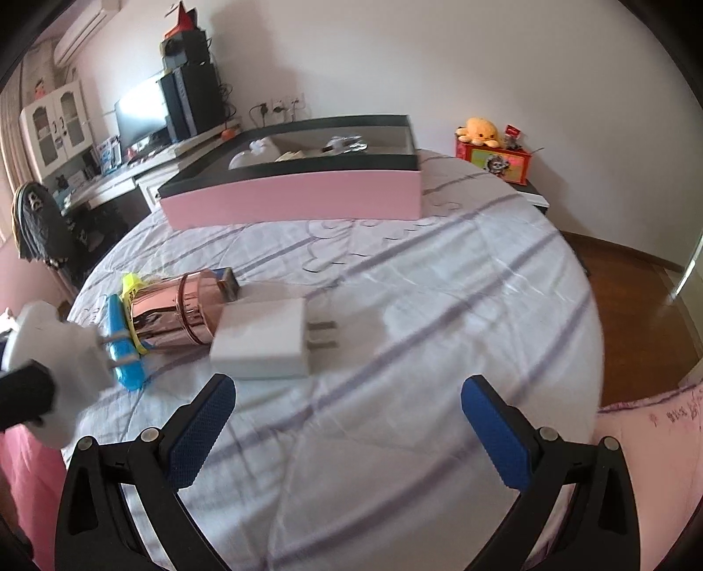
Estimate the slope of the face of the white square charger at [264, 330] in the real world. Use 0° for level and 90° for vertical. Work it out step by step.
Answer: Normal (right, down, forward): x=-0.08, y=-0.71, z=-0.70
Up: x=-0.09, y=-0.72, z=-0.68
Result: 2°
